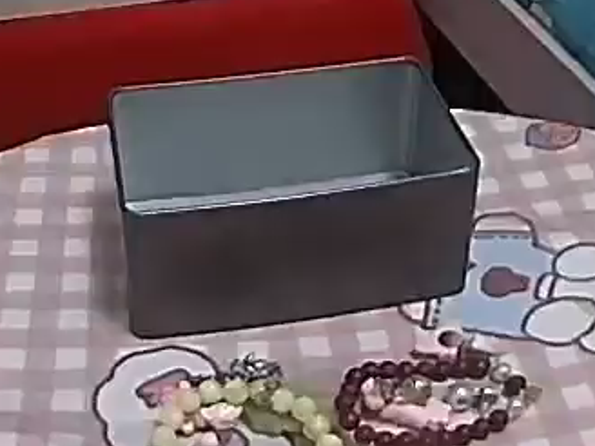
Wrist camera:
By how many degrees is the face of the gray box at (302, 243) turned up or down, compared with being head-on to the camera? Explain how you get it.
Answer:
Normal (right, down, forward): (0.21, 0.60, -0.77)
Result: 39 degrees down.
